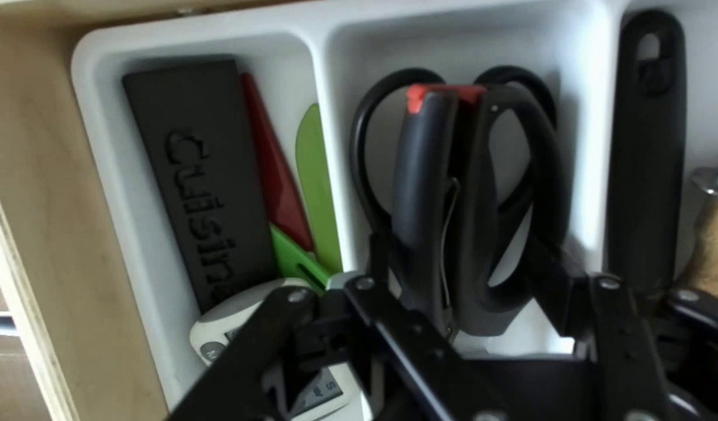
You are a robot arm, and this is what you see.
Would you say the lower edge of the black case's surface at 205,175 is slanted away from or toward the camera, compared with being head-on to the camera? away from the camera
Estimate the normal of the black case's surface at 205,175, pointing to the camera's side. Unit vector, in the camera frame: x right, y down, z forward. x=0.14, y=0.39, z=-0.91
